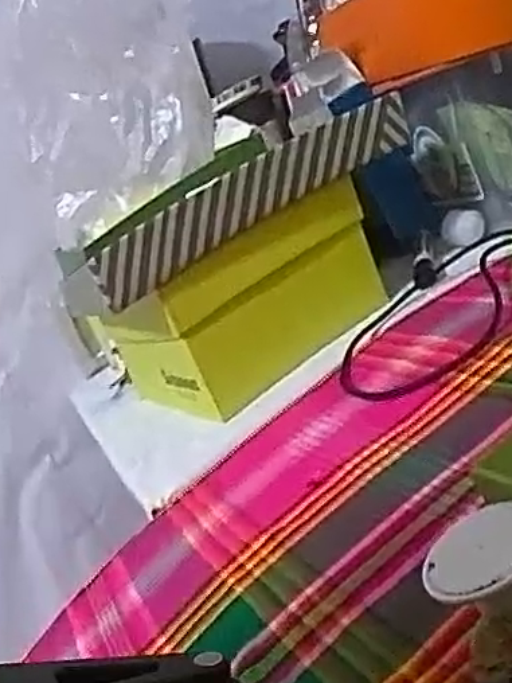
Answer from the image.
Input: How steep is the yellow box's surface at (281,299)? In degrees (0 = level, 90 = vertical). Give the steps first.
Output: Normal (right, down, forward): [0.36, 0.08, -0.93]
Up: [-0.48, -0.85, -0.20]
Result: 87 degrees.
